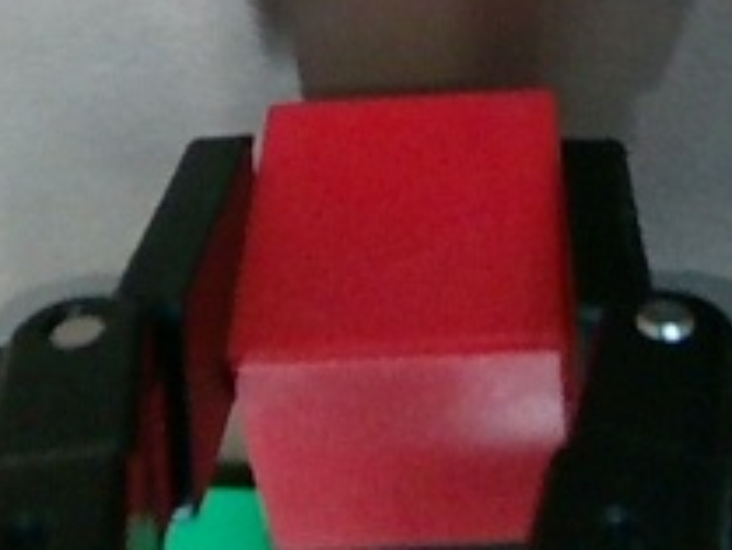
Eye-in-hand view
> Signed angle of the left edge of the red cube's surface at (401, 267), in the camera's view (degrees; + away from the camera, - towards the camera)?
10
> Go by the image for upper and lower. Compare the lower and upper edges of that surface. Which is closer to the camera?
Lower
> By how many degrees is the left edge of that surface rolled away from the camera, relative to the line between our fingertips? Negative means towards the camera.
5
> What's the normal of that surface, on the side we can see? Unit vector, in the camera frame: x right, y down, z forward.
(-0.17, -0.50, -0.85)
